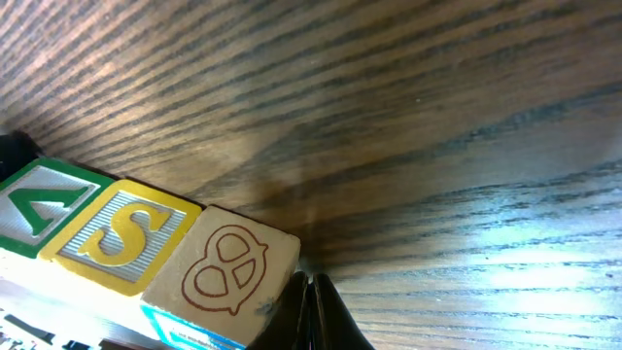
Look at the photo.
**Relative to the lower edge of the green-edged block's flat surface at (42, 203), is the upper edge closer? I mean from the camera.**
no

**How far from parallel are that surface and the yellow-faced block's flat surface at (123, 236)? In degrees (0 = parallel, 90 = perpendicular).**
2 degrees

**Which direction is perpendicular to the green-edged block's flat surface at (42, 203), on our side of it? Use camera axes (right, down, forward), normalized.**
[0.06, -0.61, -0.79]

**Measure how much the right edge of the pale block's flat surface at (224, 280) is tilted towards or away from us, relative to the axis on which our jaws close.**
4 degrees away from us

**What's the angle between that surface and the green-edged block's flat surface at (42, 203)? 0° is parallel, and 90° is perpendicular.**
2 degrees

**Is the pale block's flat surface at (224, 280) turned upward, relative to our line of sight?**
yes

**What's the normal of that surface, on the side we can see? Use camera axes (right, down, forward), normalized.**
[0.07, -0.58, -0.81]

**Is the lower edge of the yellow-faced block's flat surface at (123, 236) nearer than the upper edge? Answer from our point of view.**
yes

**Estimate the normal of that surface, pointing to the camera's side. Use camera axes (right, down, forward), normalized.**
[0.04, -0.59, -0.81]

